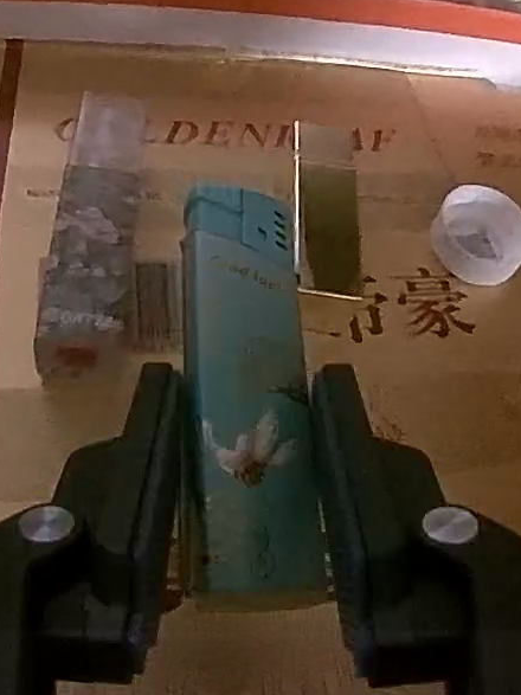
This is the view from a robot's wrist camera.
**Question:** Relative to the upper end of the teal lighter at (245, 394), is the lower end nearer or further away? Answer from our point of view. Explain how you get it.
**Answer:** Ends: lower (263, 604); upper (229, 182)
Axis, upper to lower (right, down, forward): [0.08, 0.88, -0.46]
Result: Nearer

